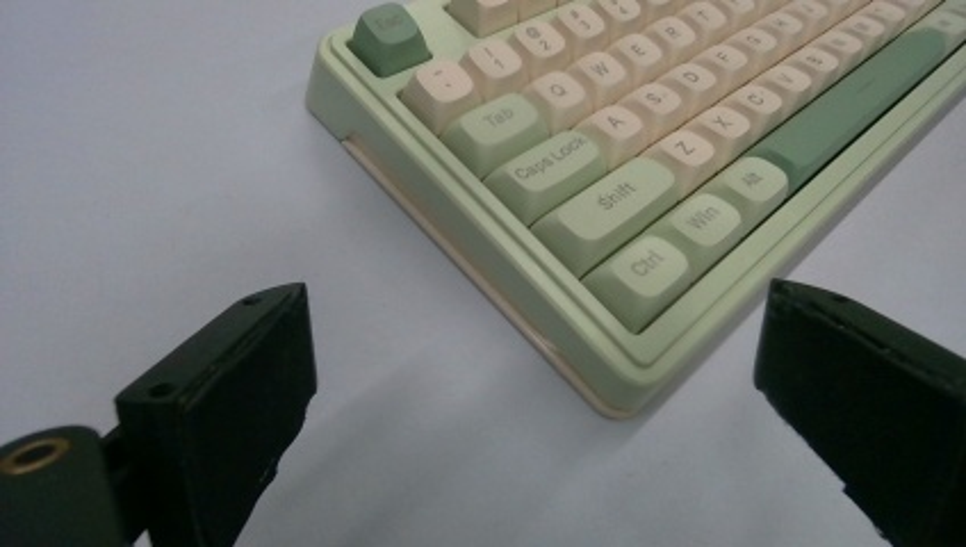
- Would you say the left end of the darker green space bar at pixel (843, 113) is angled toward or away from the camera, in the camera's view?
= Toward the camera
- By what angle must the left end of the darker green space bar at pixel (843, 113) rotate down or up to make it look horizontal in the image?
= Turn it up by 39°
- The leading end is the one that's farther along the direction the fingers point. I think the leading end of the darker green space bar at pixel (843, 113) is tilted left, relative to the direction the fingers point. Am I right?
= Nope
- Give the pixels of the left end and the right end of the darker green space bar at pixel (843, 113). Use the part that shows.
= (768, 175) and (938, 35)
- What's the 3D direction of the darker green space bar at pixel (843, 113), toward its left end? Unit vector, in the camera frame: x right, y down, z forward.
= (-0.76, 0.51, -0.40)
